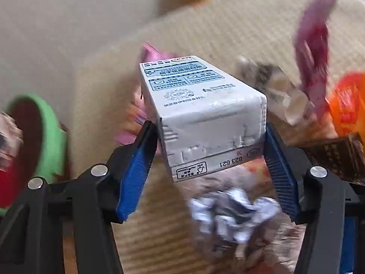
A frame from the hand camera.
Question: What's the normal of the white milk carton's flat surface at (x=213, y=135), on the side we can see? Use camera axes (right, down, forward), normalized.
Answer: [0.17, 0.52, -0.84]

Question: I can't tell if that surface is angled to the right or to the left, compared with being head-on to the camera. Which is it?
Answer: right

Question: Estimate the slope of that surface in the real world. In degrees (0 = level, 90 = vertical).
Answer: 59 degrees

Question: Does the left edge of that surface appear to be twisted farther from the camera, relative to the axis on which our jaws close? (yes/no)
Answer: no

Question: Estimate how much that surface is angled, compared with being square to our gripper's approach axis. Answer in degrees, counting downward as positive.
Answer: 1

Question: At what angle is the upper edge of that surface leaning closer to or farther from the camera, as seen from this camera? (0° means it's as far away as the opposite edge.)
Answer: 32 degrees closer

